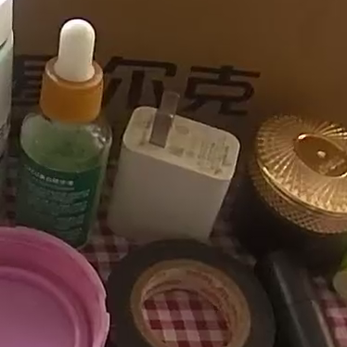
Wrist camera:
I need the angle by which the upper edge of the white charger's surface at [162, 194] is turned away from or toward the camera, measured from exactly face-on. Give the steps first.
Normal (right, down, forward): x=-0.20, y=0.63, z=-0.75
Result: 42° toward
